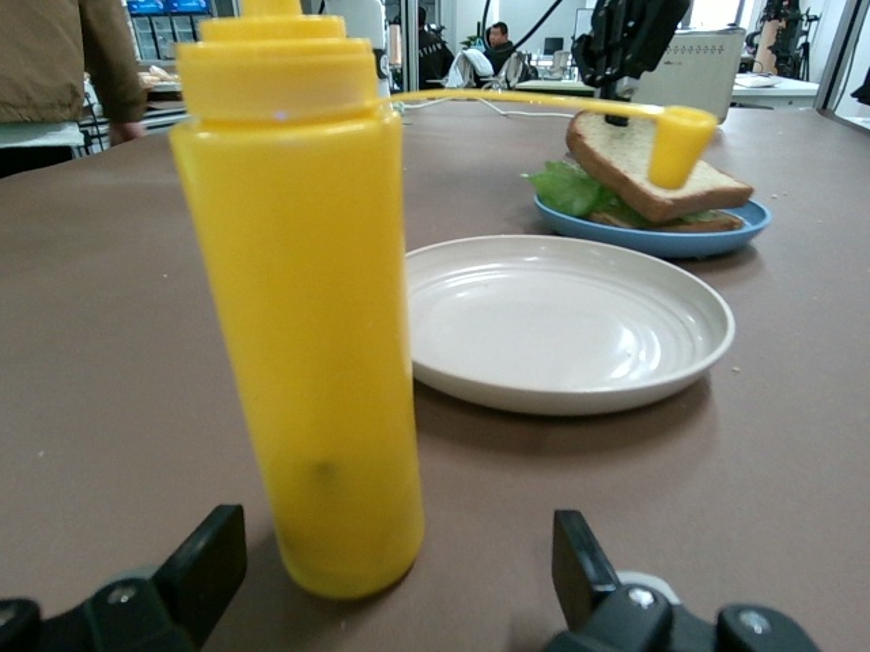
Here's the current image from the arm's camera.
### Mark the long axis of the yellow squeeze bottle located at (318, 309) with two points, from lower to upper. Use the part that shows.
(360, 598) and (274, 0)

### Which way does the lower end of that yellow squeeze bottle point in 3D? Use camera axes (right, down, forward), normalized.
[0.02, 0.87, 0.49]

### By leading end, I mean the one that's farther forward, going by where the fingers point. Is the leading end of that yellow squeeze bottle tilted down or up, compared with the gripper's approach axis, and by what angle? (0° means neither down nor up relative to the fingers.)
67° down

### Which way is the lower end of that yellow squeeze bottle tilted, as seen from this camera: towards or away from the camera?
away

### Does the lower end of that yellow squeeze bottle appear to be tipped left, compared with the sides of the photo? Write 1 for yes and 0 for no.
0

